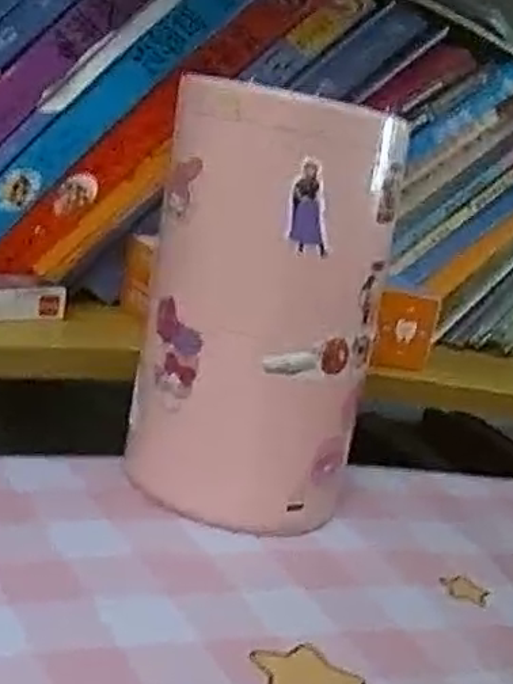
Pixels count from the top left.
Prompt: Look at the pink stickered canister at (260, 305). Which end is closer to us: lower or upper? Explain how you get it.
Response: Ends: upper (290, 82); lower (222, 530)
Axis, lower to upper (right, down, forward): x=0.18, y=-0.96, z=-0.22
Result: upper

